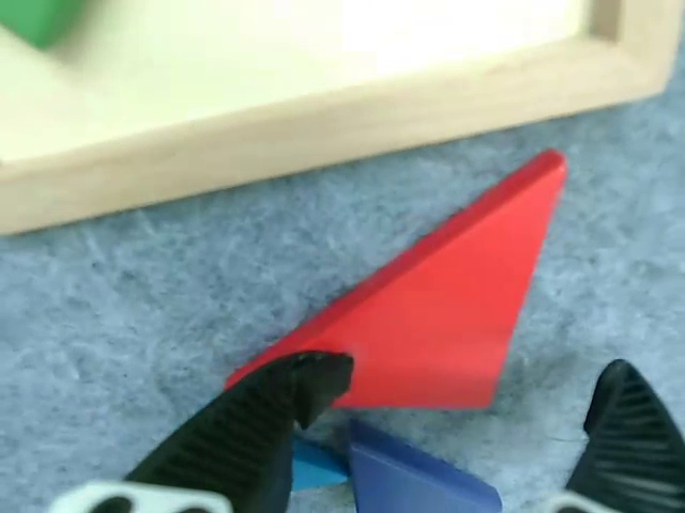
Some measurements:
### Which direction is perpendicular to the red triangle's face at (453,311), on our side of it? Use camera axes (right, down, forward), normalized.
x=0.05, y=0.61, z=-0.79

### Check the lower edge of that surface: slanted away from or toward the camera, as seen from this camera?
away from the camera

